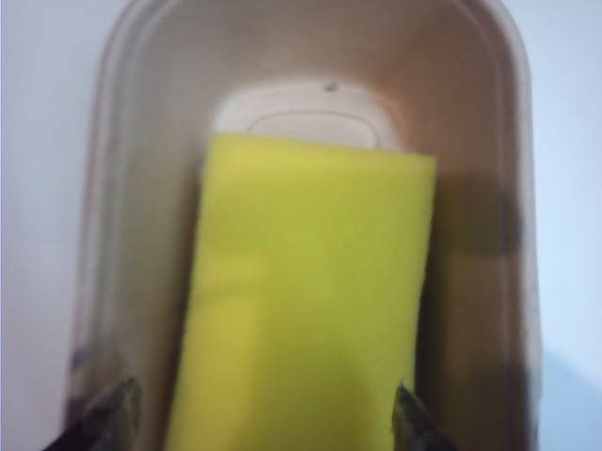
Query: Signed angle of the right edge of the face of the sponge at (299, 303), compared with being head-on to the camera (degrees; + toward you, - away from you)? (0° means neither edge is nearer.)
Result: 2
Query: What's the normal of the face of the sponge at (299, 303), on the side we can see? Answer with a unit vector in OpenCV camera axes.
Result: (-0.03, -0.13, -0.99)
